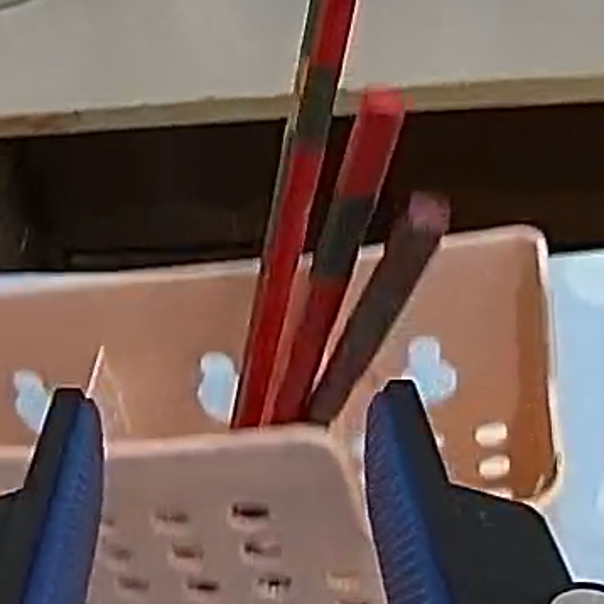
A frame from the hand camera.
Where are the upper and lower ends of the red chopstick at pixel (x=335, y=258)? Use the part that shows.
(x=387, y=89) and (x=281, y=426)
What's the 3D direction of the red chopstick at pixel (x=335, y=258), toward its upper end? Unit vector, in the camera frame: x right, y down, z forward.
(0.22, -0.72, -0.65)
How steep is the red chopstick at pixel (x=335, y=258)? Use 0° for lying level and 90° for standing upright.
66°
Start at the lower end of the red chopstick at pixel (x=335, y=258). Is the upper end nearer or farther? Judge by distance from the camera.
Nearer
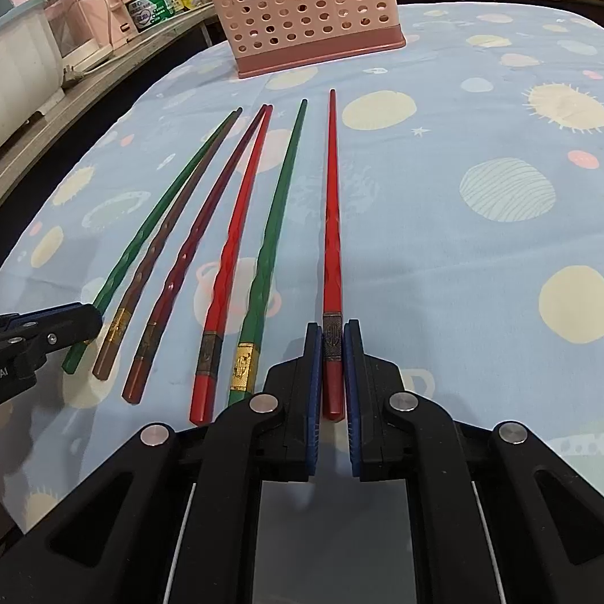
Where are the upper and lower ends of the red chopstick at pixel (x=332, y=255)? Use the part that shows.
(x=332, y=89) and (x=332, y=421)
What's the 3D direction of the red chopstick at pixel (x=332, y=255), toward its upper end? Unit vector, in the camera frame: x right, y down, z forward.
(0.05, -0.84, 0.54)
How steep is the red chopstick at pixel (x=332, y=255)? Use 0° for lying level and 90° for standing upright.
1°
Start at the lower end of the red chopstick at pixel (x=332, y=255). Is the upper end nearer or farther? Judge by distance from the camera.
Farther
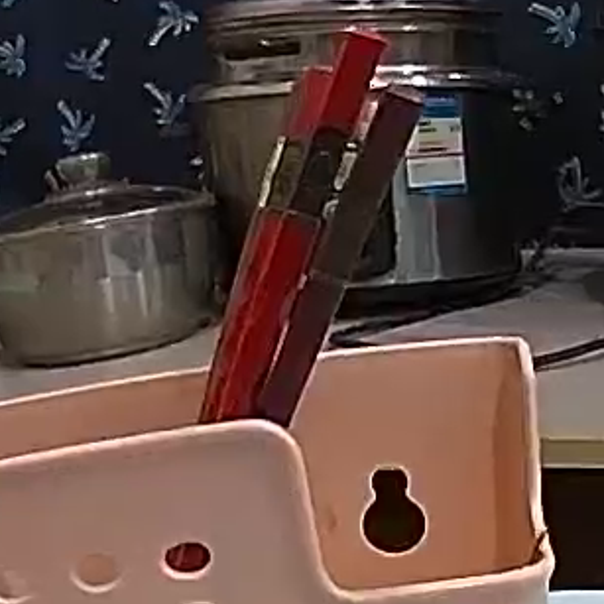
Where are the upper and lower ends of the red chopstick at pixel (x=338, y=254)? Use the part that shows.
(x=410, y=91) and (x=269, y=421)
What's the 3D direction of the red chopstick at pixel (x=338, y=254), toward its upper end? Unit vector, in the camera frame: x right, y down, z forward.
(0.33, -0.87, -0.36)
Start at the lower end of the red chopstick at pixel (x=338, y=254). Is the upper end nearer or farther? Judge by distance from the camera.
Nearer
